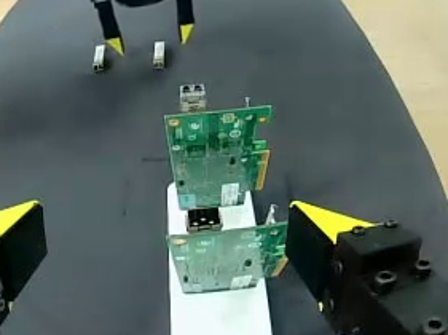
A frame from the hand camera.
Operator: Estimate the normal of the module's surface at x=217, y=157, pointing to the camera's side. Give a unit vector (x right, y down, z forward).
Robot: (0.12, 0.82, -0.56)
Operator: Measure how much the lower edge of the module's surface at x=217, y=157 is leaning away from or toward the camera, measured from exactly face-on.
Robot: away by 54°
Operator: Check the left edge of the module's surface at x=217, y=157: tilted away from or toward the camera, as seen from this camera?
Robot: toward
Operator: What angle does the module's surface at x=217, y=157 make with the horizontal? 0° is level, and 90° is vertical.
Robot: 89°
